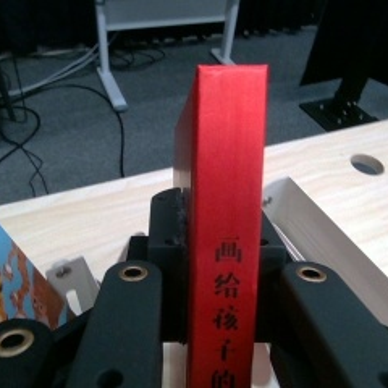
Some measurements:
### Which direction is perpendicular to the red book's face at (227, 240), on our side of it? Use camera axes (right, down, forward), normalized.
x=0.08, y=0.15, z=-0.98

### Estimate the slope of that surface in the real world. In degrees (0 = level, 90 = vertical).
53°.

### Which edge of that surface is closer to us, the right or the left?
Left.

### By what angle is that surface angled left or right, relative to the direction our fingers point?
Right by 1°.

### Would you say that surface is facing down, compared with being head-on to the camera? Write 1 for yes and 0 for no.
1

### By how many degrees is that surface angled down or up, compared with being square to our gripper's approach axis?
Up by 9°.

